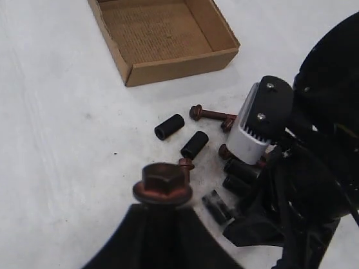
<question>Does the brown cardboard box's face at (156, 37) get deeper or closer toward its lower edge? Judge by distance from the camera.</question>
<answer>closer</answer>
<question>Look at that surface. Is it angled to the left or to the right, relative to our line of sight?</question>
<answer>to the right</answer>
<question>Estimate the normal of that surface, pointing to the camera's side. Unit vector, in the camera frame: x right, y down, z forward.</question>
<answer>x=0.31, y=-0.49, z=-0.81</answer>
